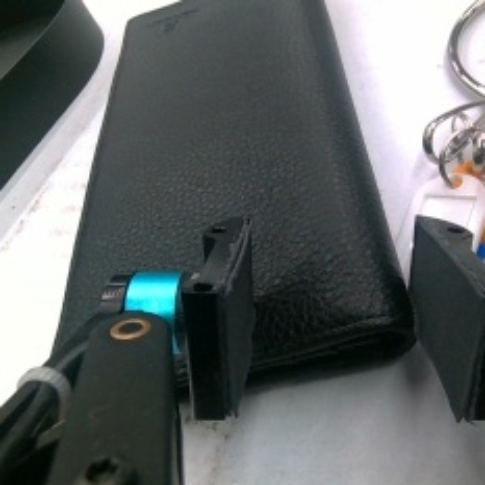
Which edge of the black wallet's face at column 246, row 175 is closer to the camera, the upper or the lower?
lower
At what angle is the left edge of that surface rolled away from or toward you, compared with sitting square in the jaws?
16° away
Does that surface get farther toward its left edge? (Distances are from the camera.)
yes
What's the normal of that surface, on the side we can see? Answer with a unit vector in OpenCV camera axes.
(-0.36, -0.54, -0.76)
